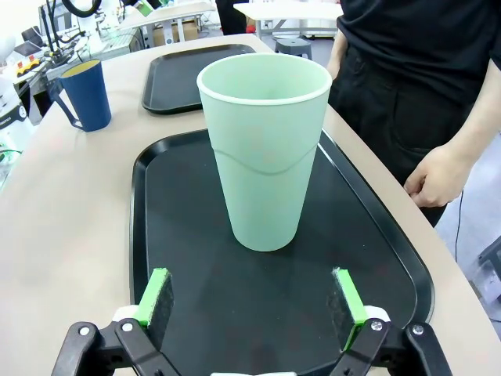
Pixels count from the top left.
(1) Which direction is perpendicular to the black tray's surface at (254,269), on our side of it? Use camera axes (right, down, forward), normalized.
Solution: x=-0.04, y=-0.71, z=-0.71
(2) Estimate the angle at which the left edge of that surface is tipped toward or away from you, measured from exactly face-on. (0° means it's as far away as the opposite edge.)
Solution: 2° away
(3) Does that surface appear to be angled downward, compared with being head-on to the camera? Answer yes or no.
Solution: no
